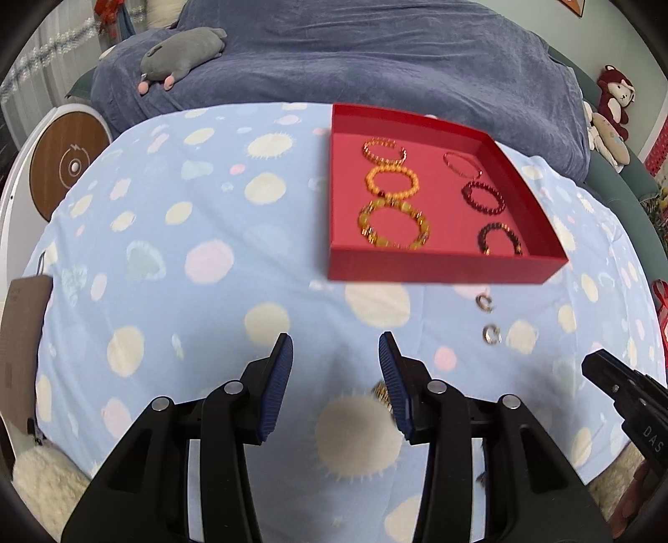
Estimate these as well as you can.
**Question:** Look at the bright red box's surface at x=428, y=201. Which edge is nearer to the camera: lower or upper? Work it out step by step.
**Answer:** Normal (right, down, forward): (0.07, -0.51, -0.86)
Result: Lower

